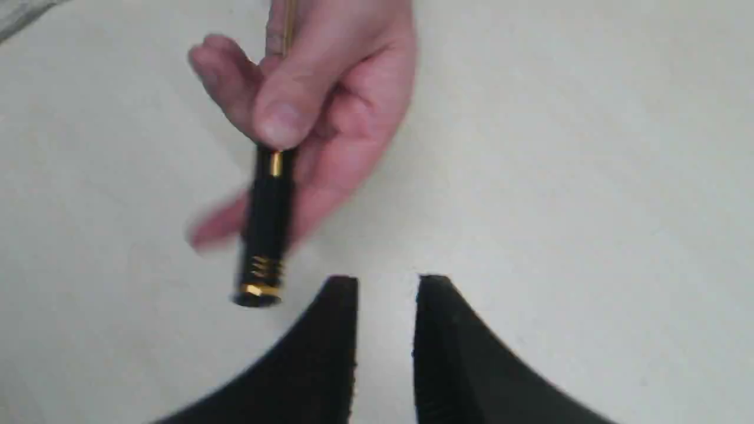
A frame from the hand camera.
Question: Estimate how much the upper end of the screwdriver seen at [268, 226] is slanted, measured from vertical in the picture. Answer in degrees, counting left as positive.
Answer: -8

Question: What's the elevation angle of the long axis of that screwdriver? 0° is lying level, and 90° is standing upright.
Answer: 0°

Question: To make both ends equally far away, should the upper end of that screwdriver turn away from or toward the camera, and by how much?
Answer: Turn it toward the camera by 13°

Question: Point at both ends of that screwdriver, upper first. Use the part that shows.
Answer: [279, 146] and [256, 308]

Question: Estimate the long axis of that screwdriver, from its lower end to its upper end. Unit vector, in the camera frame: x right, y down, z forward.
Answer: x=0.07, y=-0.96, z=0.27

